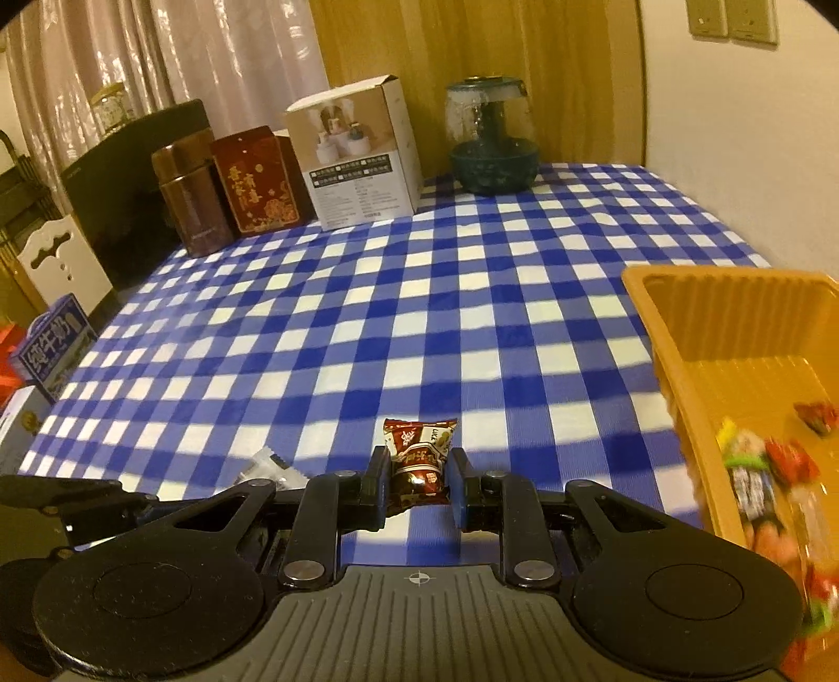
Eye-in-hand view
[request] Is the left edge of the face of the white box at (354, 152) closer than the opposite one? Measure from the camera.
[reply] no
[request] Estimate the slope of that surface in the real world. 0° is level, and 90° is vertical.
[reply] 90°
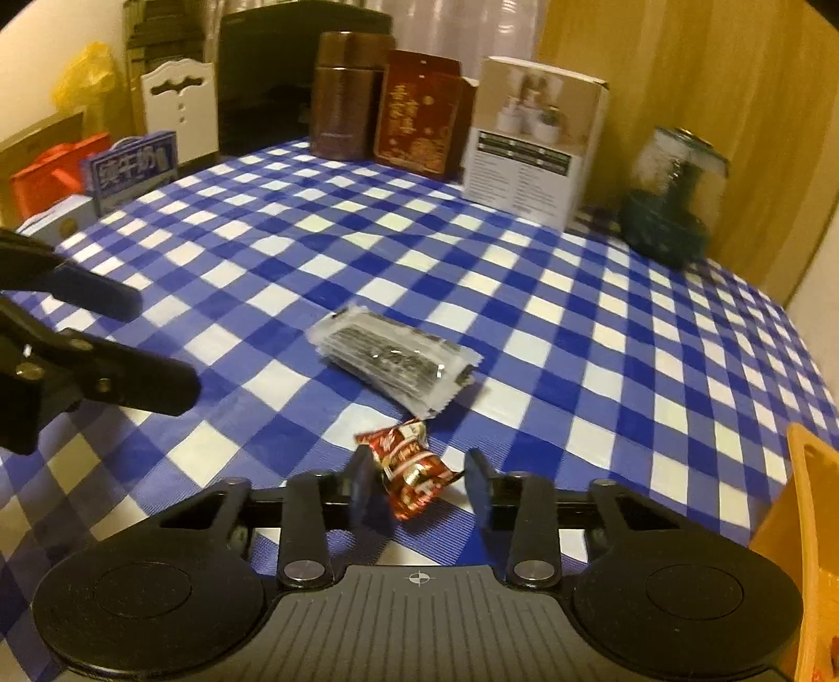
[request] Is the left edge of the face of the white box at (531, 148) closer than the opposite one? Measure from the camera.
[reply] no
